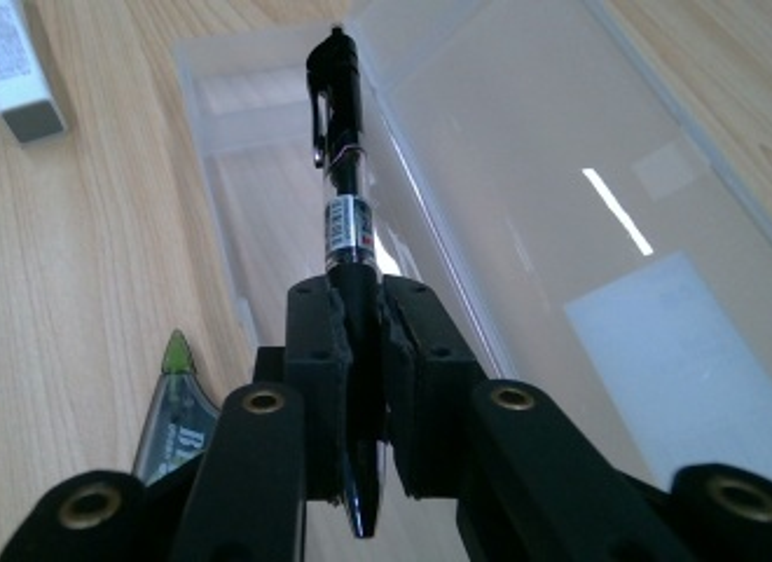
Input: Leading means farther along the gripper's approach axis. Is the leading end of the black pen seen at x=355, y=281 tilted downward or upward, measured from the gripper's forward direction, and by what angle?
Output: Up by 47°.
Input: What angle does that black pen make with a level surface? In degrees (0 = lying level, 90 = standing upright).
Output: 1°.
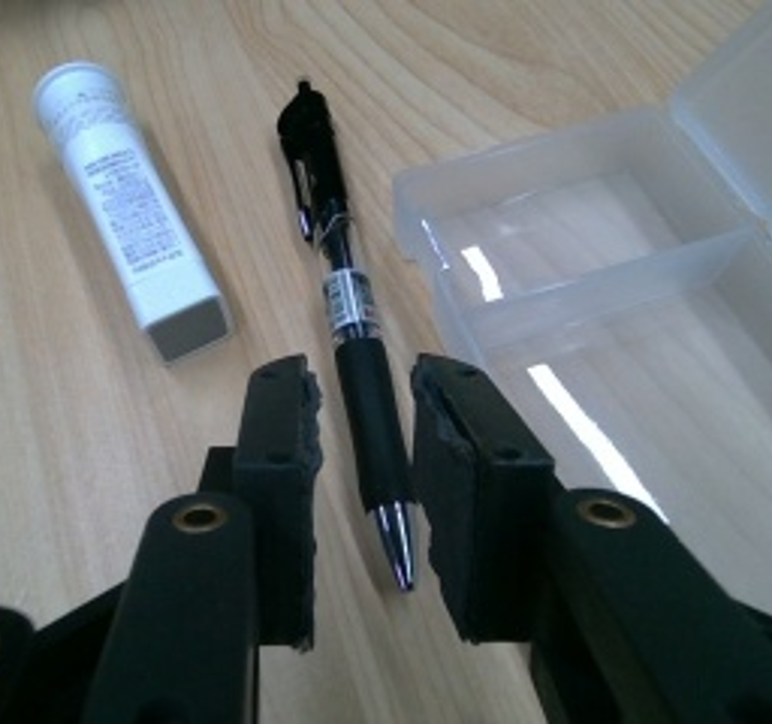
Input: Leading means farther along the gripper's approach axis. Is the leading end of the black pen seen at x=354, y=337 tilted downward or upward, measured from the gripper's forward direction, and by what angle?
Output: Up by 42°.
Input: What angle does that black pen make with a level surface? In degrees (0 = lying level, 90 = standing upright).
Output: 1°.
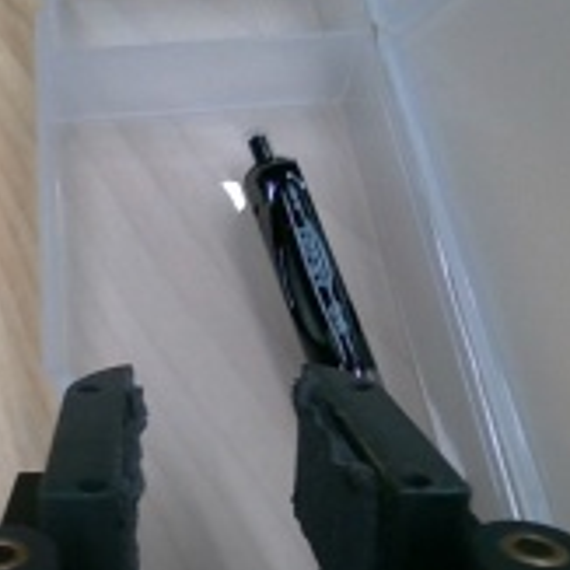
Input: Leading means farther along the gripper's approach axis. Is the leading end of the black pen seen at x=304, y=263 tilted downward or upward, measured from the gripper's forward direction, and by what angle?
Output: Up by 53°.
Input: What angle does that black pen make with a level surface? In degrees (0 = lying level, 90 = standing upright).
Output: 6°.
